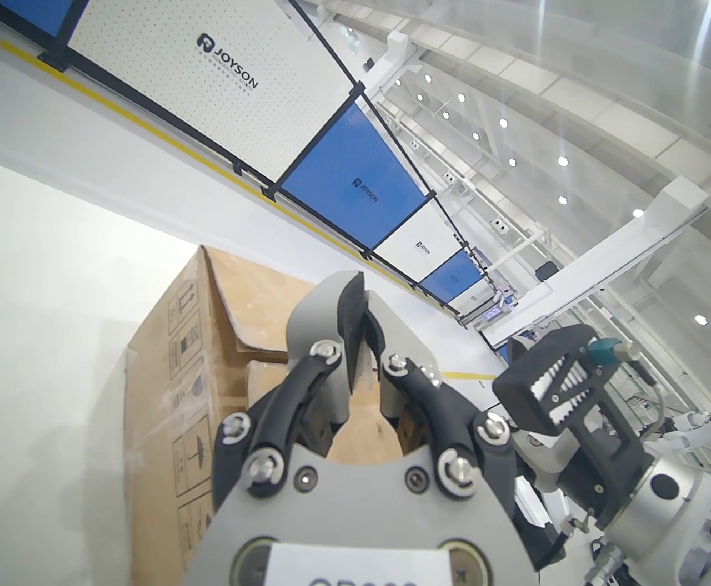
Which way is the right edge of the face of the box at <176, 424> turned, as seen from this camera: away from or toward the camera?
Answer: toward
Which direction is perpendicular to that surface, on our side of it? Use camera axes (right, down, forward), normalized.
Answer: x=-0.58, y=-0.25, z=-0.78
